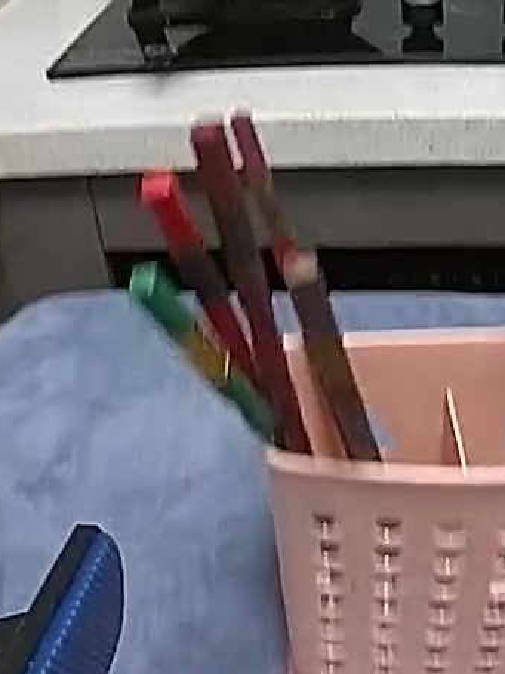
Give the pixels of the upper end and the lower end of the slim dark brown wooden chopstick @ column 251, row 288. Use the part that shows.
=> column 205, row 120 and column 298, row 455
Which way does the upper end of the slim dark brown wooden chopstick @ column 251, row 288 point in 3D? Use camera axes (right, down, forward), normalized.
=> [-0.22, -0.76, -0.61]
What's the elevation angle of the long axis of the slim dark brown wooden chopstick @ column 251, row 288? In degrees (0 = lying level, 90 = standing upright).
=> 82 deg
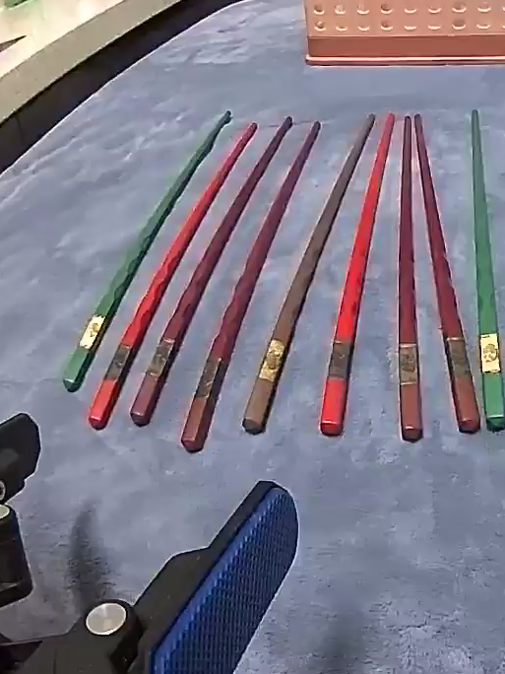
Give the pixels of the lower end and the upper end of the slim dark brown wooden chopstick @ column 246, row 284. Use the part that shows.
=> column 189, row 451 and column 318, row 122
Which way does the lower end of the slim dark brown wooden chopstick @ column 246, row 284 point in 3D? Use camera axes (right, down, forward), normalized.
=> [-0.25, 0.72, -0.65]
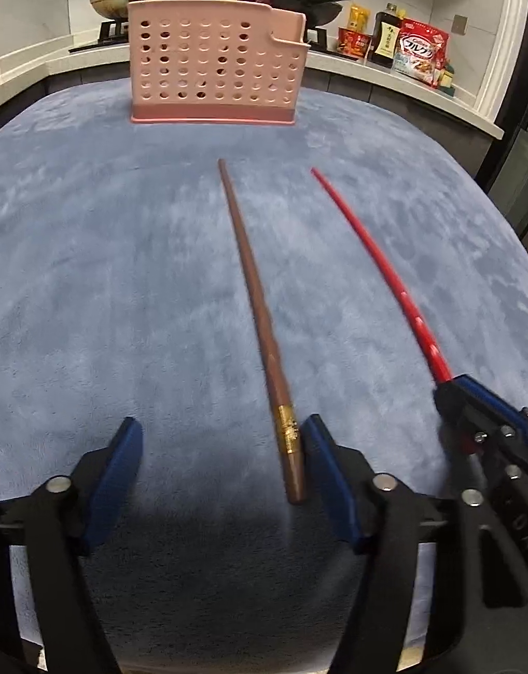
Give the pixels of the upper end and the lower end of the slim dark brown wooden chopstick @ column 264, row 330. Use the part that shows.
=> column 220, row 159 and column 300, row 503
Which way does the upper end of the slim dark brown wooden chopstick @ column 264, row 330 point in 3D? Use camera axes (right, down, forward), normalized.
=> [-0.19, -0.85, 0.50]
